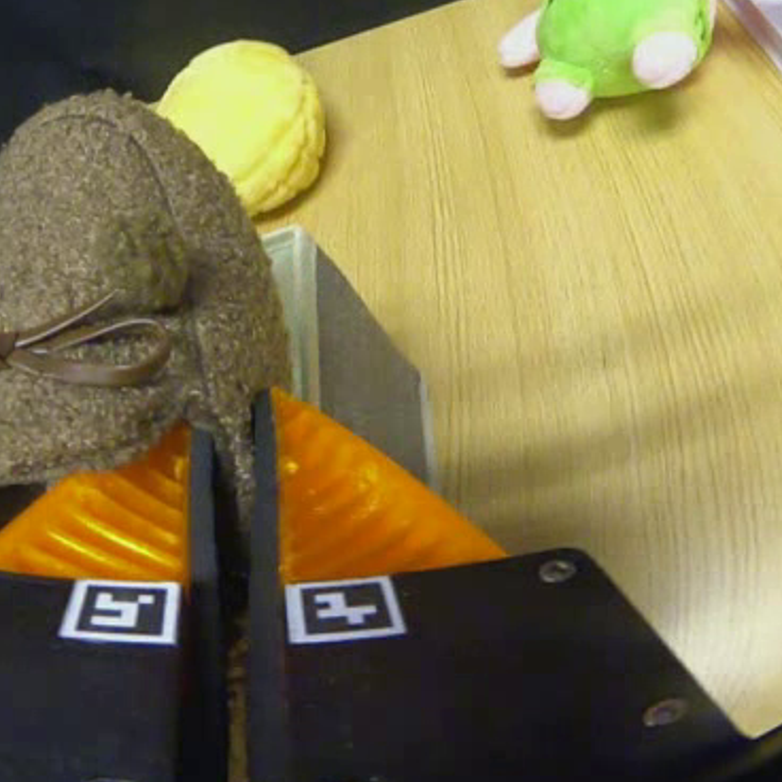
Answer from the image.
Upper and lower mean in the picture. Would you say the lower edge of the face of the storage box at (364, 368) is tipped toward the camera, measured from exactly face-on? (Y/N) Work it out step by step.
Normal (right, down, forward): [0.96, -0.17, -0.23]
Result: Y

